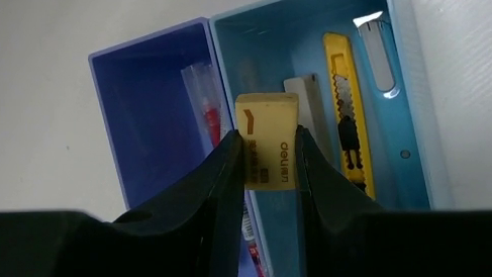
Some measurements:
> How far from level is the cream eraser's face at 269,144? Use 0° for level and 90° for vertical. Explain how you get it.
Normal (right, down, forward): [-0.14, 0.19, -0.97]
Up: [-0.50, 0.22, -0.84]
Result: 22 degrees
